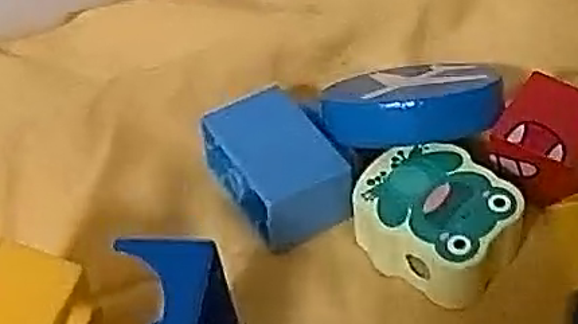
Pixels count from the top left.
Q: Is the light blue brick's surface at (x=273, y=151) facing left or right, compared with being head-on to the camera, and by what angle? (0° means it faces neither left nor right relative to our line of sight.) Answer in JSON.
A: {"direction": "left", "degrees": 9}
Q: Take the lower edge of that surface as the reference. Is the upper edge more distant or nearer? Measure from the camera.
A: More distant
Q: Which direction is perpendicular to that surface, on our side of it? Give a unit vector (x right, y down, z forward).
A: [-0.10, -0.68, -0.73]
